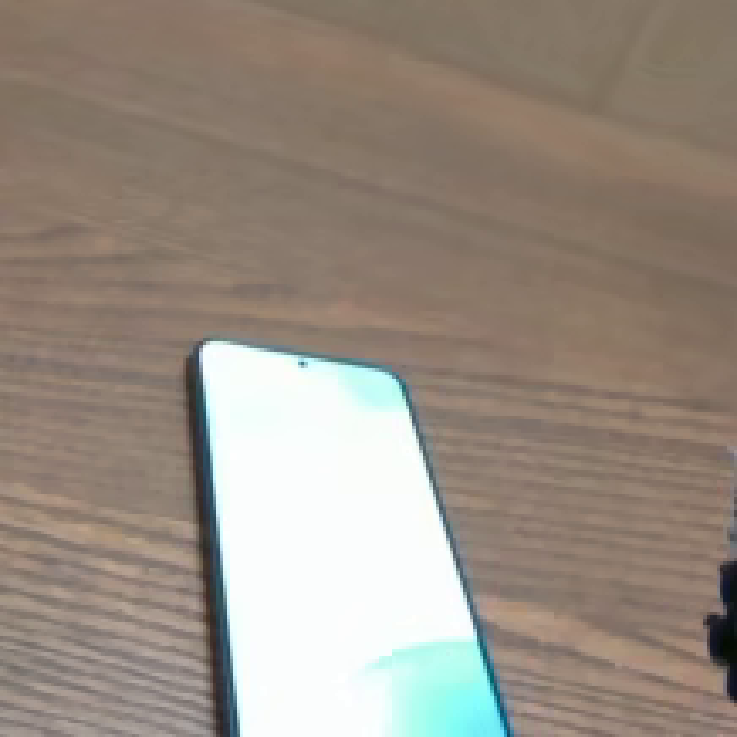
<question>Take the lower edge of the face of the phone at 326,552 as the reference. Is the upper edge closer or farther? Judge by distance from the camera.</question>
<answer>farther</answer>
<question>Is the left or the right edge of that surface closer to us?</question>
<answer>the left edge</answer>
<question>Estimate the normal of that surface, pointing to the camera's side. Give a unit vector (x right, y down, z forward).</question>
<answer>[0.38, -0.69, -0.62]</answer>
